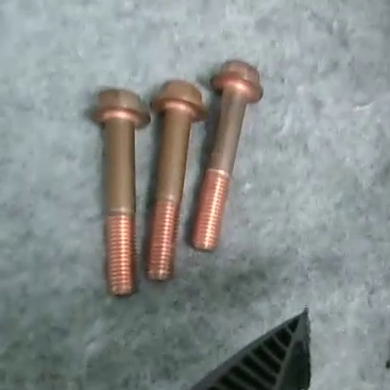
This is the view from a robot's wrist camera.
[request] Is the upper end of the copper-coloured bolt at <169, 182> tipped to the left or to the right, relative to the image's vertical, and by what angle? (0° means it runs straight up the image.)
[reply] to the right by 8°
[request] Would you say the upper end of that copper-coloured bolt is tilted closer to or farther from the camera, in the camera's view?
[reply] farther from the camera
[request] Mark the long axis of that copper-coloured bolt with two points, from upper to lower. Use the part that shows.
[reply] <183, 81> and <156, 280>
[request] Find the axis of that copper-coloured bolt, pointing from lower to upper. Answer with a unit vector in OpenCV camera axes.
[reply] x=0.13, y=-0.94, z=0.31
